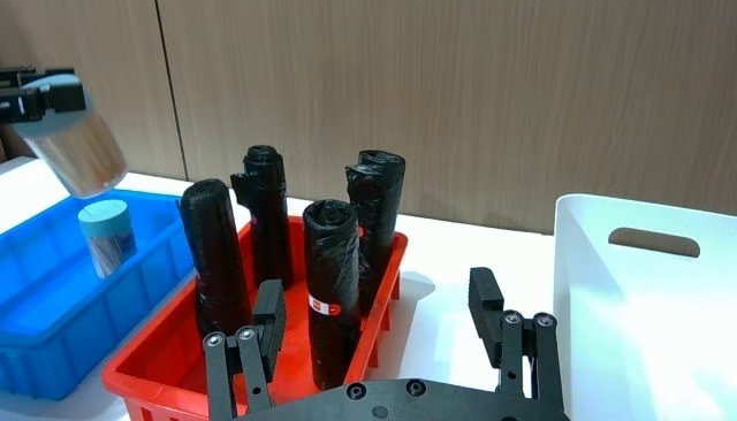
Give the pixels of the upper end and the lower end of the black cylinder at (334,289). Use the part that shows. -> (334,200) and (334,389)
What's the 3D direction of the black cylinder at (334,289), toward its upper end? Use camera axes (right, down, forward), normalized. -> (0.03, -0.88, -0.48)
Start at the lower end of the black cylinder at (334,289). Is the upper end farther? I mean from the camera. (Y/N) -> N
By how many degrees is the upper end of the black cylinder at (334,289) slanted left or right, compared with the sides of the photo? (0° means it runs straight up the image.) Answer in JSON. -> {"direction": "none", "degrees": 0}
